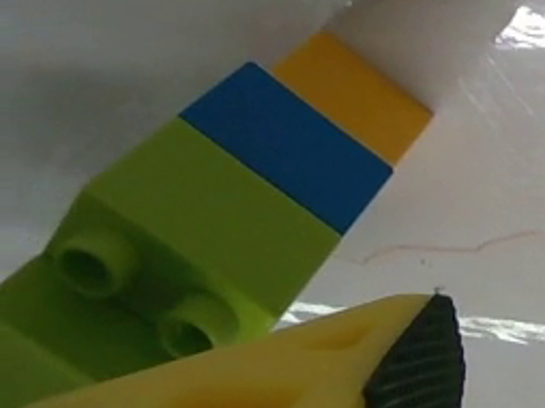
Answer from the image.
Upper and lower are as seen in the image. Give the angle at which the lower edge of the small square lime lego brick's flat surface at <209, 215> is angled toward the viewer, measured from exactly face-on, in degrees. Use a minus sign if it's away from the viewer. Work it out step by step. Normal (right, down, forward): x=0.23, y=-0.50, z=-0.83
Result: 30
